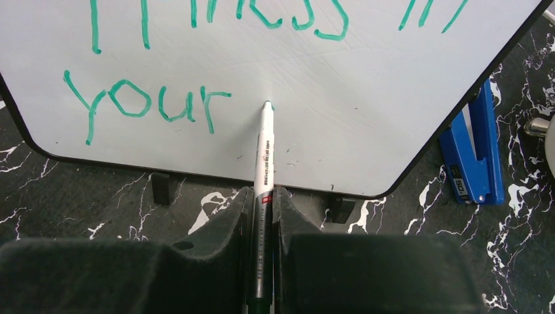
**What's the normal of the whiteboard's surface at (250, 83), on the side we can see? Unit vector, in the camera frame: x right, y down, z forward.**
[0.03, 0.70, -0.71]

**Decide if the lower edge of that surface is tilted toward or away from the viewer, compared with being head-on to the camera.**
away

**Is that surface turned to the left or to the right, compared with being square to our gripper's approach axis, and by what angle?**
1 degree right

